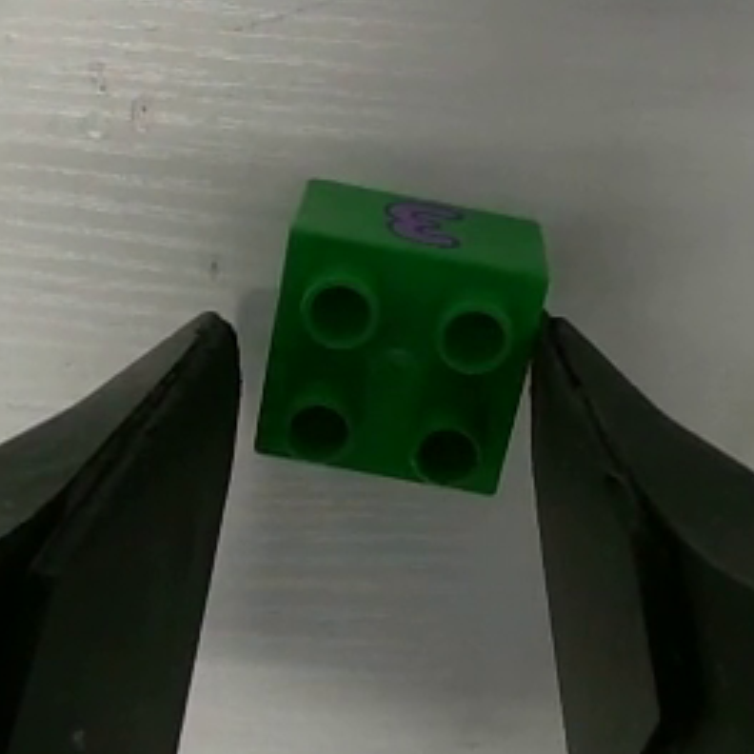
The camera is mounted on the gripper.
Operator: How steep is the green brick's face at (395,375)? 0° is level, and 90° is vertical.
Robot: 3°
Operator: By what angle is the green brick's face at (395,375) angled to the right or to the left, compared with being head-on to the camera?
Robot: to the left by 3°
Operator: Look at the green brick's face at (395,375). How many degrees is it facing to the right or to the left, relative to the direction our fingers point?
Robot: to the left by 1°
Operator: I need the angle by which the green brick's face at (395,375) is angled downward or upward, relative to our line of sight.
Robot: downward by 25°
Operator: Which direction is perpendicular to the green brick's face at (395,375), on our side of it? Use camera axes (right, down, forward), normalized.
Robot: (-0.06, 0.42, -0.90)
